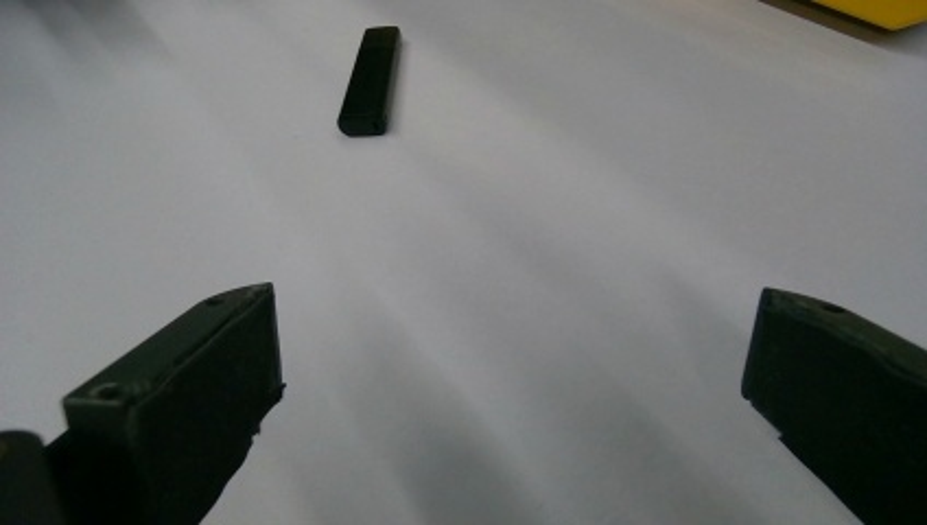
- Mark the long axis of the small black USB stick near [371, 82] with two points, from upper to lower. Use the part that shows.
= [384, 22] and [359, 138]
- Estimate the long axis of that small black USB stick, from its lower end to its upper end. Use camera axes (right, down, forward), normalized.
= (0.04, -0.85, 0.52)
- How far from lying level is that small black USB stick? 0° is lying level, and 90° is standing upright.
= 0 degrees
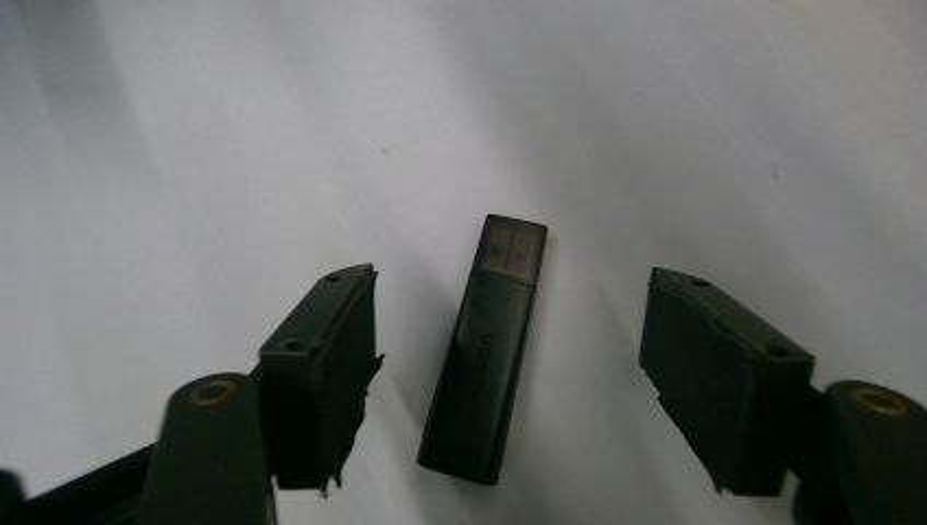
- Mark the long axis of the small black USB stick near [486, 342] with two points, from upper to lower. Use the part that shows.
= [516, 220] and [454, 475]
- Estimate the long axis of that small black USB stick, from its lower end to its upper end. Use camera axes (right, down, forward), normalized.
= (0.25, -0.93, 0.28)
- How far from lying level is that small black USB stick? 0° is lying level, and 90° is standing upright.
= 1 degree
